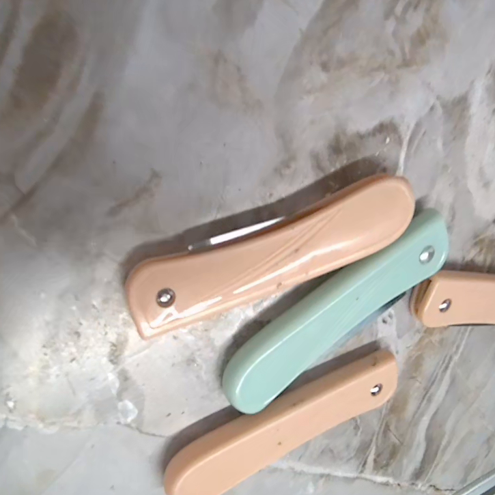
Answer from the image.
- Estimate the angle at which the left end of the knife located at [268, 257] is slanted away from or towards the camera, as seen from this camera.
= 18° towards
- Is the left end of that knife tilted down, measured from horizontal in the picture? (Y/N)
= Y
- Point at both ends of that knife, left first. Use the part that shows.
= [130, 312] and [414, 199]
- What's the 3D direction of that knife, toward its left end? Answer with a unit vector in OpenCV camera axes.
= [-0.91, 0.33, -0.25]
